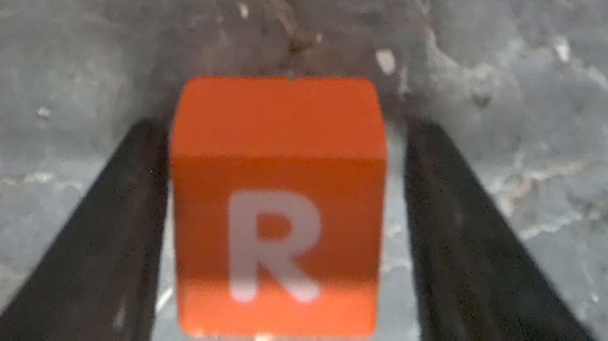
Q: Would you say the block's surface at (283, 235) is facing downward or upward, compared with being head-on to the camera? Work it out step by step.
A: Normal (right, down, forward): x=0.02, y=0.65, z=-0.76
Result: downward
